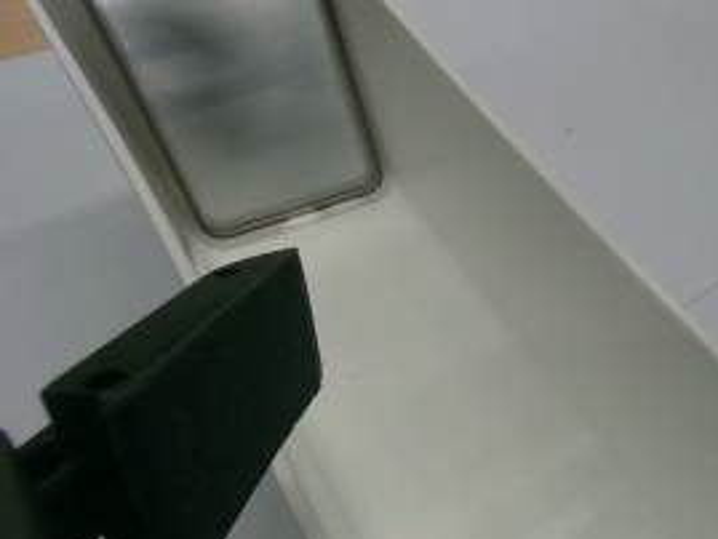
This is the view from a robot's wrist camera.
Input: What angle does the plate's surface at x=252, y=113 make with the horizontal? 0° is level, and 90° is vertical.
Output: 64°
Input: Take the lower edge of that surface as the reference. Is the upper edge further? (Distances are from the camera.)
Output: nope
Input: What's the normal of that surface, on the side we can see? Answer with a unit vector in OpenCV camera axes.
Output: x=0.23, y=0.39, z=-0.89
